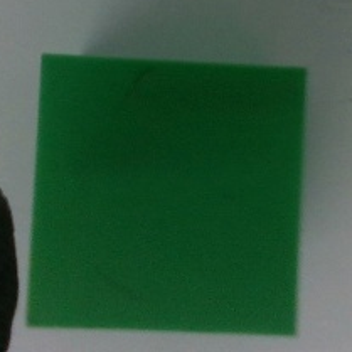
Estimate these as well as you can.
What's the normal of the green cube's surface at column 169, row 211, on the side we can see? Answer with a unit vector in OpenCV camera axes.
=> x=0.06, y=0.17, z=-0.98
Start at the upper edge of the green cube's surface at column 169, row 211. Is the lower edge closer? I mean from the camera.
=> No
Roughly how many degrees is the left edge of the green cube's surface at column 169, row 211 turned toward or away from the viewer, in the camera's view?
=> 3° toward
